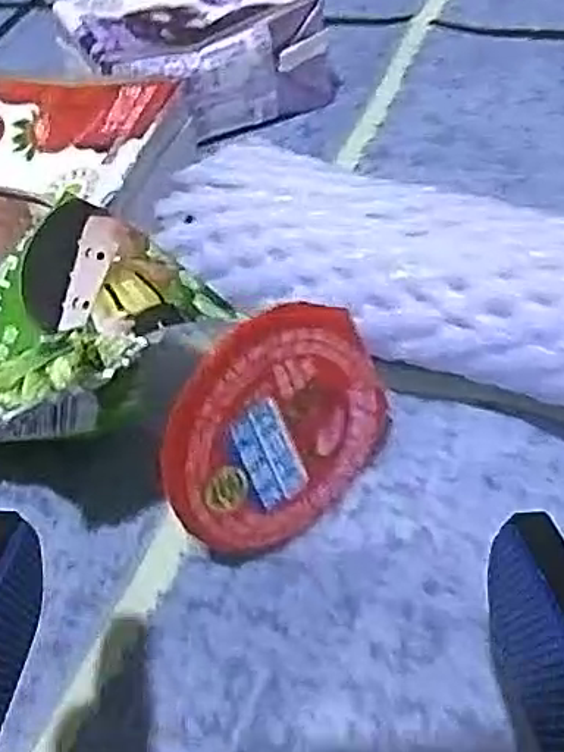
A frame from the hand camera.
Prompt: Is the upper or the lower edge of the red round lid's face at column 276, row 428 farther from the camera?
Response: Lower

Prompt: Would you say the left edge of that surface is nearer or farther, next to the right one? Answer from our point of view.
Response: Nearer

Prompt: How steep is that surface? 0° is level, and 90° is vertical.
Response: 71 degrees

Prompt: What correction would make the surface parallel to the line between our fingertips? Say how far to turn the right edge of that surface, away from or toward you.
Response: Turn it toward me by 35 degrees

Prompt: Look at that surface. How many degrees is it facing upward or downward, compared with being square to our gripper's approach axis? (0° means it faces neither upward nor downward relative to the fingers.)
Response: Down by 1 degree

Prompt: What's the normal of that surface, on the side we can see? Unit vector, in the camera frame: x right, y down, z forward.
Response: [0.59, 0.28, -0.75]

